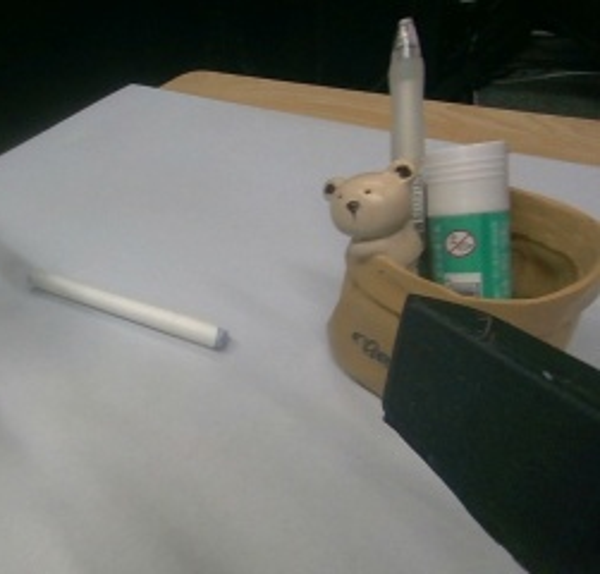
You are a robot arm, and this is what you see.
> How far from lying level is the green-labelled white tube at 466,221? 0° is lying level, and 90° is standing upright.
54 degrees
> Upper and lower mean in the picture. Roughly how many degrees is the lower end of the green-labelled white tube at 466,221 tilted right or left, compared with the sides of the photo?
3 degrees right
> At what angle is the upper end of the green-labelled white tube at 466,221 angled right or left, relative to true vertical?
15 degrees left
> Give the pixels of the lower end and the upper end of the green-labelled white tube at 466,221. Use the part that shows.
470,299 and 462,142
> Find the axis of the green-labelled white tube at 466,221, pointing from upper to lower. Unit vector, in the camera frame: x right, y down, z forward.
(0.07, 0.99, 0.11)
